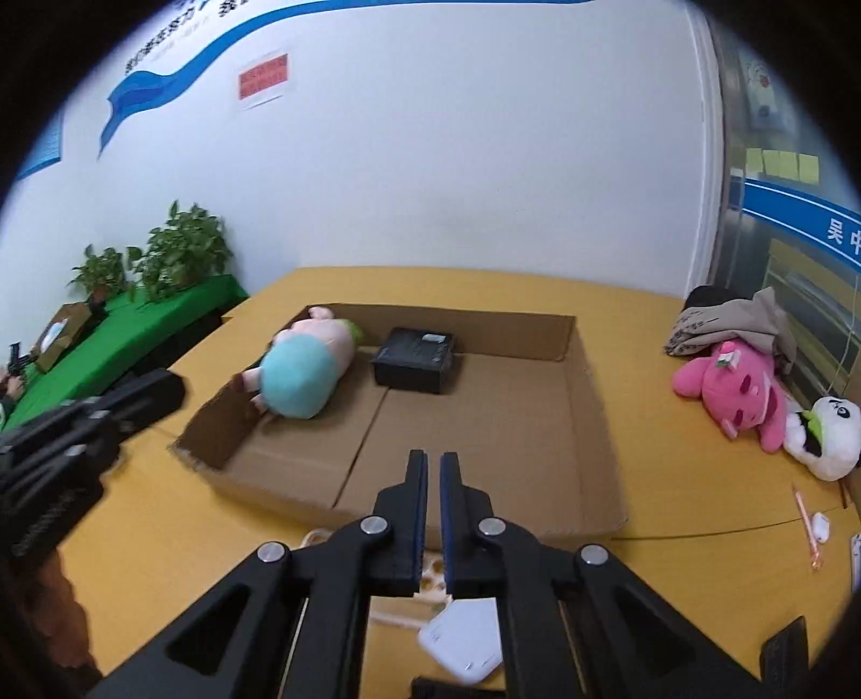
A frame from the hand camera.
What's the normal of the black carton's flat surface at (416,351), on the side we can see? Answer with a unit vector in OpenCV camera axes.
(0.00, -0.84, -0.54)

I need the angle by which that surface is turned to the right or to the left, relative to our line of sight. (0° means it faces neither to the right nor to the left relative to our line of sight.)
3 degrees left

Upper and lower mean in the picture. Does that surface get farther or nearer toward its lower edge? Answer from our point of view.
nearer

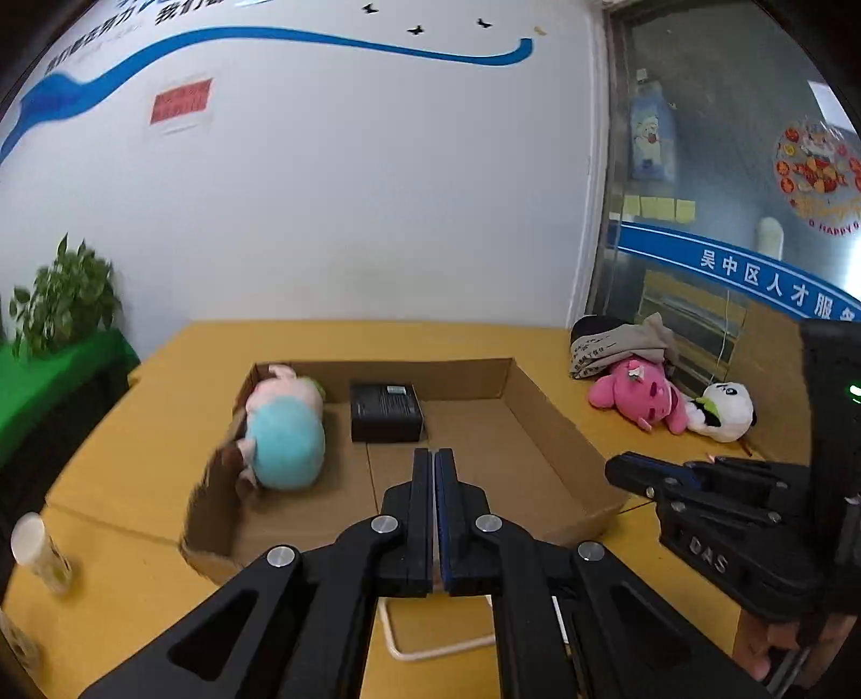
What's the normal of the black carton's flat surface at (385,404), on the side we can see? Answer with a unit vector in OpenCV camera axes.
(0.14, -0.90, -0.40)

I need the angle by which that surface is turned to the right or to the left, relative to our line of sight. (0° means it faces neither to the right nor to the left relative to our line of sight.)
8 degrees right

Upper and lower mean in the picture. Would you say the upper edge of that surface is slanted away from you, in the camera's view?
yes

